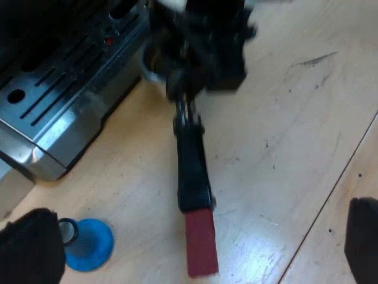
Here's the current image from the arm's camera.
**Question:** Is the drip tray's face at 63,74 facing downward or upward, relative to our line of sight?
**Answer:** up

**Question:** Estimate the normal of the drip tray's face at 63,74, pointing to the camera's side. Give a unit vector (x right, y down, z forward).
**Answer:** (-0.05, -0.44, -0.90)

